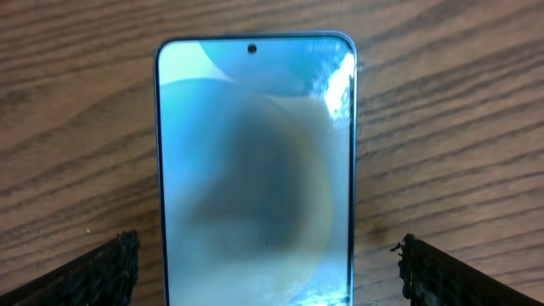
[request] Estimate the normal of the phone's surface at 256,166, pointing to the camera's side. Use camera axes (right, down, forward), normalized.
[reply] (-0.04, 0.10, -0.99)
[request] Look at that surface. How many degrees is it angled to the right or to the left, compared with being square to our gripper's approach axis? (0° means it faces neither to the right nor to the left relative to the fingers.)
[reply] Left by 2 deg.
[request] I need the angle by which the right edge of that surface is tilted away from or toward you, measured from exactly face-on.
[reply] Toward by 6 deg.
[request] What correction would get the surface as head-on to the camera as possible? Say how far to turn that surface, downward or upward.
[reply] Turn it up by 8 deg.
